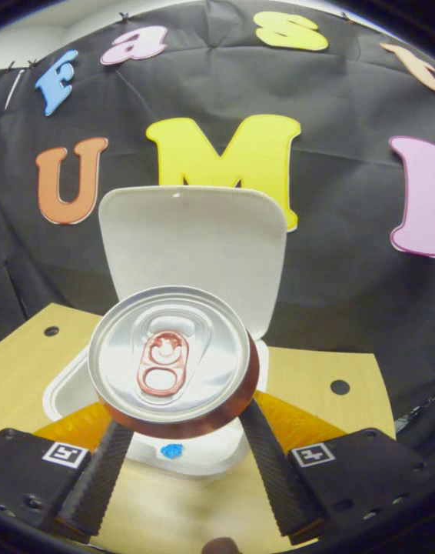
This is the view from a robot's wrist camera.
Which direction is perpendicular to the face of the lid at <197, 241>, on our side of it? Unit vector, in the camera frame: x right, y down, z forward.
x=-0.15, y=0.51, z=-0.85
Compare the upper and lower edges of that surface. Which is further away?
lower
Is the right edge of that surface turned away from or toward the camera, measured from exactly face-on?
toward
